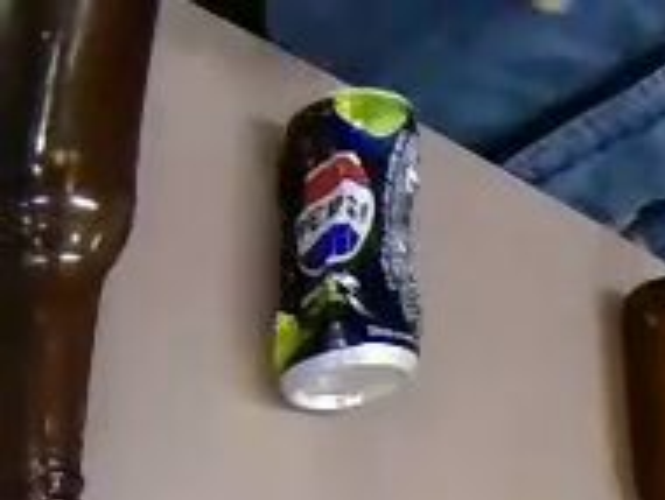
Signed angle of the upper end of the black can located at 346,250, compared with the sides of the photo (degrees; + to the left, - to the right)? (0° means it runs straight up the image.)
-1
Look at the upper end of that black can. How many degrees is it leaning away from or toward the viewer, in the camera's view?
away by 25 degrees
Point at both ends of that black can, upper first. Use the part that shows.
353,91 and 348,409
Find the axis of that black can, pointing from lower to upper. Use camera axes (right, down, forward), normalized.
x=-0.04, y=-0.91, z=0.42
